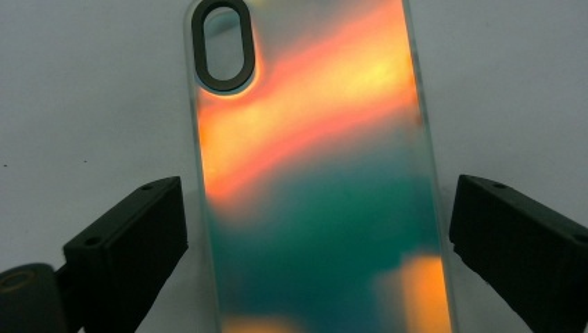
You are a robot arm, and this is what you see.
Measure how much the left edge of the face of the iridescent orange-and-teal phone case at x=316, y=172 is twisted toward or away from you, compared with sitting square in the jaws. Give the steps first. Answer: Normal (right, down, forward): (-0.03, -0.04, -1.00)
Line between the fingertips: (1.00, 0.00, 0.00)
Result: Away from me by 2 degrees.
